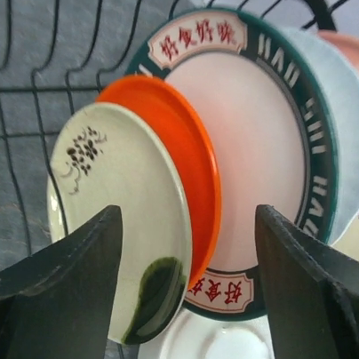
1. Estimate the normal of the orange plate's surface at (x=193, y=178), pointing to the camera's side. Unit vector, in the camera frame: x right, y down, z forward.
[-0.66, 0.04, -0.75]
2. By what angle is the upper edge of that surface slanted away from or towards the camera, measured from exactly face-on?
towards the camera by 3°
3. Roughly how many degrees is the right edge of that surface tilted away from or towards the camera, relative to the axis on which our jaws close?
towards the camera by 39°
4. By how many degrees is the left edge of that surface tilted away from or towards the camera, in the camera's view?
away from the camera by 39°
